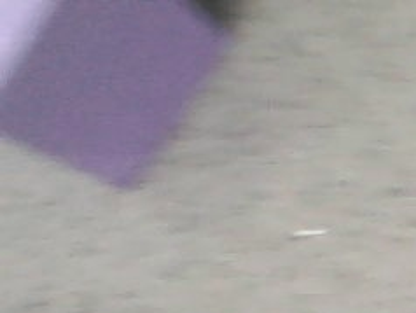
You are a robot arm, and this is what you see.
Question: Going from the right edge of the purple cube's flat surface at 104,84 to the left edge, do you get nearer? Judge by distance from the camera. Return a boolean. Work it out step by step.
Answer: Normal (right, down, forward): [0.65, 0.50, -0.58]
Result: True

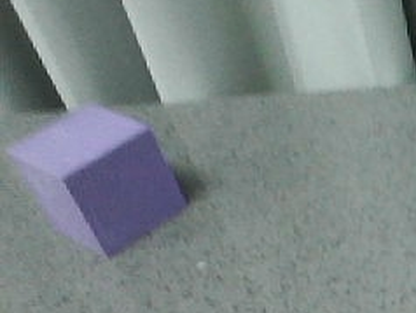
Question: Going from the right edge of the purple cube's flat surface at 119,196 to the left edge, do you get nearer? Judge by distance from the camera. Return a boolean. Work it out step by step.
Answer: Normal (right, down, forward): [0.58, 0.24, -0.78]
Result: True

